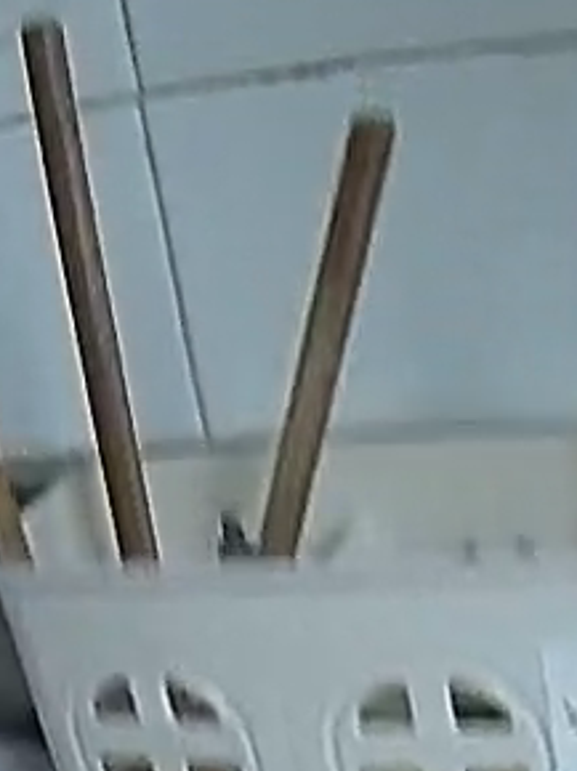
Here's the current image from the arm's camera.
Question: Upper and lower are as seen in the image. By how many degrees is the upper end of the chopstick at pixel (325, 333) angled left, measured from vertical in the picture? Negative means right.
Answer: -13

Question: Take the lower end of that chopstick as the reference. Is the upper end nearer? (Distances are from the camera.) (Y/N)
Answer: Y

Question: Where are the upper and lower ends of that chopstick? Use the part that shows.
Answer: (378, 110) and (274, 558)

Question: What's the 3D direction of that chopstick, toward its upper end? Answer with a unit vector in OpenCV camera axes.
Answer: x=0.17, y=-0.82, z=-0.54

